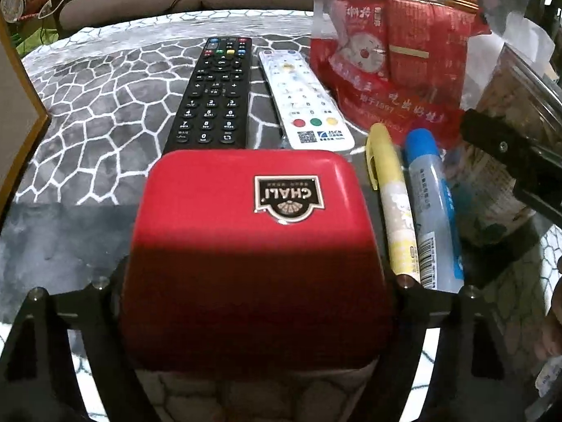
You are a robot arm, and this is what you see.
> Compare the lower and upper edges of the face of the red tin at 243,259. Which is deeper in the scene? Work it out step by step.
Normal (right, down, forward): [0.11, -0.48, -0.87]
Result: the upper edge
